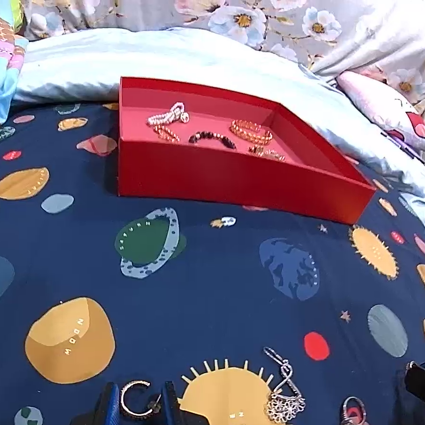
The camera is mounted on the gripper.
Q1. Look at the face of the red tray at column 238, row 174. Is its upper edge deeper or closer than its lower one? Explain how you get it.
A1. Normal (right, down, forward): [0.21, 0.64, -0.74]
Result: closer

